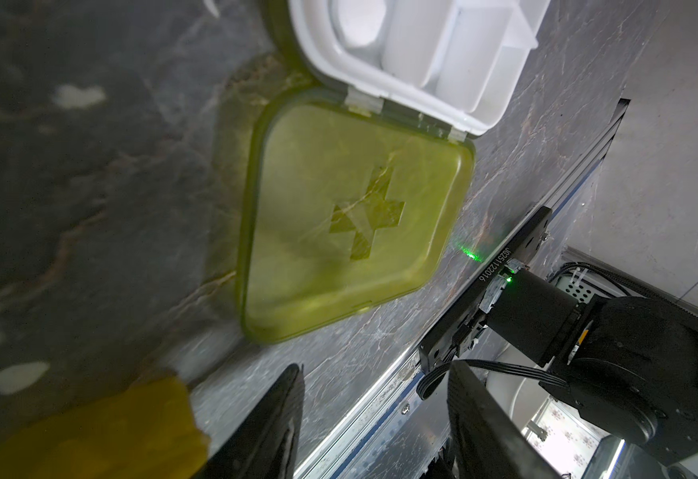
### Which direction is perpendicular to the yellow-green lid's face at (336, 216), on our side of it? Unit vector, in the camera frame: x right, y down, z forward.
(0.56, 0.47, -0.68)

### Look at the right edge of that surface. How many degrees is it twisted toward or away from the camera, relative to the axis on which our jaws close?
Away by 39°

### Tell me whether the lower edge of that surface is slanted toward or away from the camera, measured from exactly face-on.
Away

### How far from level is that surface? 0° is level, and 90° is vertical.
2°

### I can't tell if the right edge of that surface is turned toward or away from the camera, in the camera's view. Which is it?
Away

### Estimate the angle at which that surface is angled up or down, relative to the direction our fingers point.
Down by 8°

